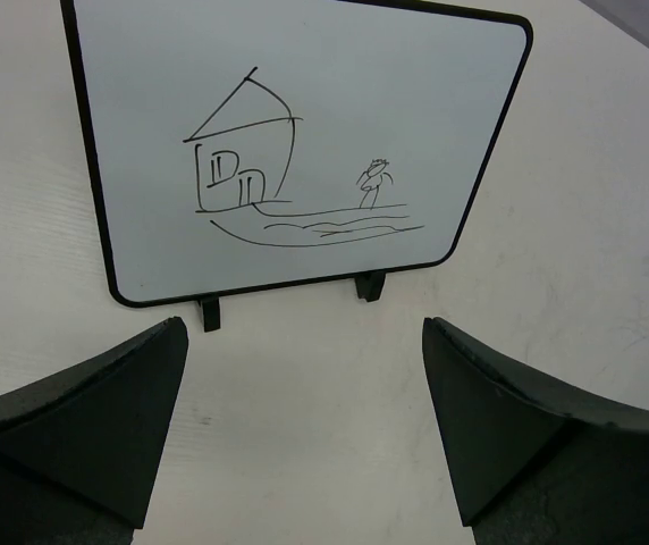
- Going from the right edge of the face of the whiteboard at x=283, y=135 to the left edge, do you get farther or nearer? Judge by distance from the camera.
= nearer
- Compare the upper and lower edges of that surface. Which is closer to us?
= the upper edge
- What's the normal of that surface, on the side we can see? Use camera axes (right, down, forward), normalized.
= [0.39, 0.58, -0.72]
